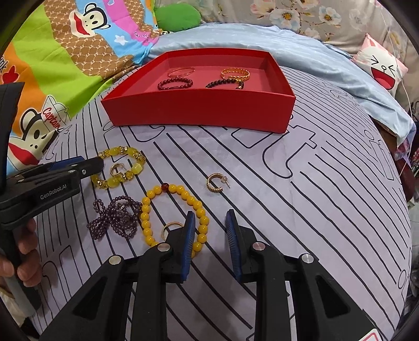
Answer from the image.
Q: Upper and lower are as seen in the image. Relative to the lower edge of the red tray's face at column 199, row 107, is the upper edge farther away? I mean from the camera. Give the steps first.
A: Normal (right, down, forward): x=-0.18, y=0.82, z=-0.54
Result: No.
